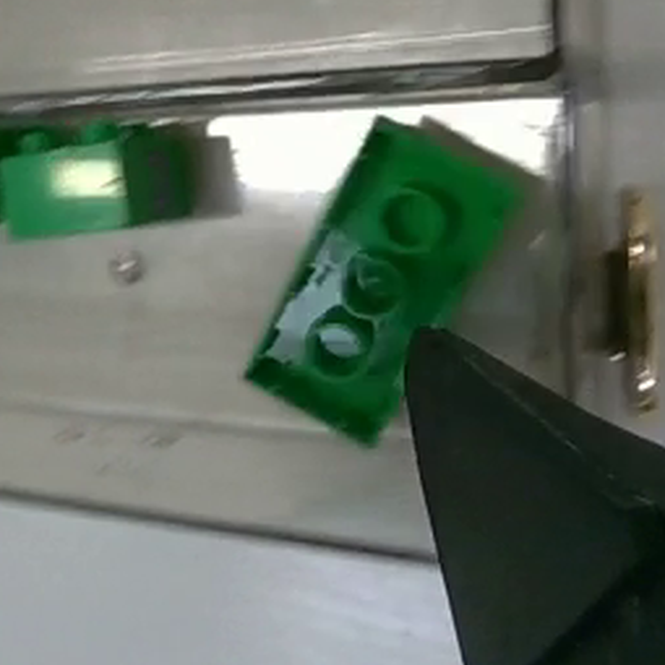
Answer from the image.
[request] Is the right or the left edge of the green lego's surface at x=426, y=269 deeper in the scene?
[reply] left
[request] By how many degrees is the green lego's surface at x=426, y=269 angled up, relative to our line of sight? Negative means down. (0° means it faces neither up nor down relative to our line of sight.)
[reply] -6
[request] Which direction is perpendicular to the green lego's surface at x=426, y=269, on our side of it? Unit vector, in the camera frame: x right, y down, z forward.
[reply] [-0.33, 0.16, -0.93]
